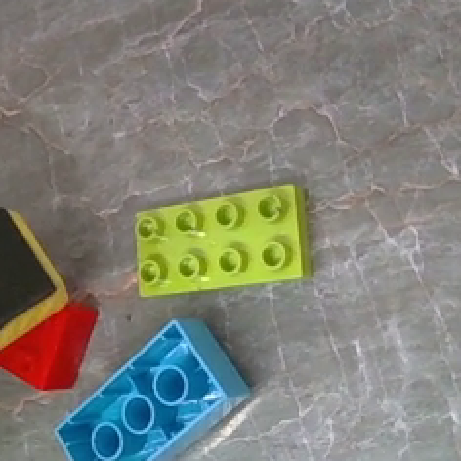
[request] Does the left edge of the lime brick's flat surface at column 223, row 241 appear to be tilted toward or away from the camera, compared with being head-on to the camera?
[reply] Away
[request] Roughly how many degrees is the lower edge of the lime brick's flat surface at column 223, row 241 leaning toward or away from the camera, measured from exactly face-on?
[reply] 8° toward
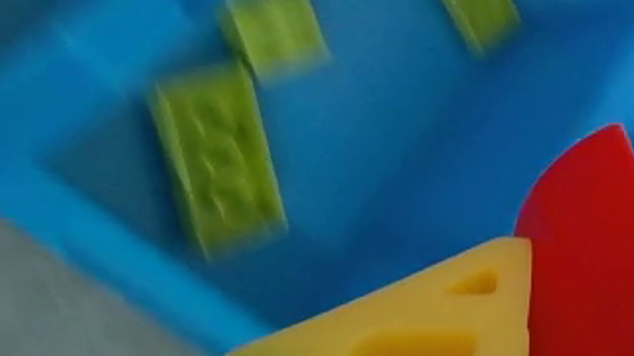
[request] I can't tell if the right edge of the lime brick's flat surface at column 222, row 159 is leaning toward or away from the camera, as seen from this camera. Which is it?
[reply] Away
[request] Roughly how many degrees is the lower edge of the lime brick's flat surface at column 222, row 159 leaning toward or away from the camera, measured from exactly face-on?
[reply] 4° away
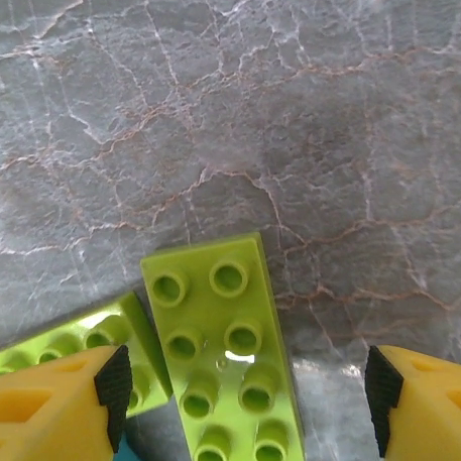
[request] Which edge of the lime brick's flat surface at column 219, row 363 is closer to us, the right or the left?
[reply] Right
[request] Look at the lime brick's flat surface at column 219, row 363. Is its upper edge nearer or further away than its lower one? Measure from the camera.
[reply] Nearer
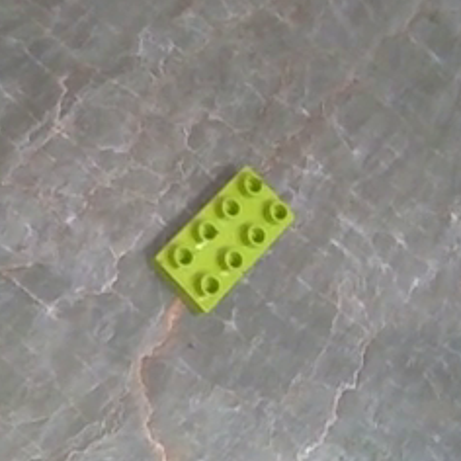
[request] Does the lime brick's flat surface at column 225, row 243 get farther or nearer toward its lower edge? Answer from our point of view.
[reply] Nearer
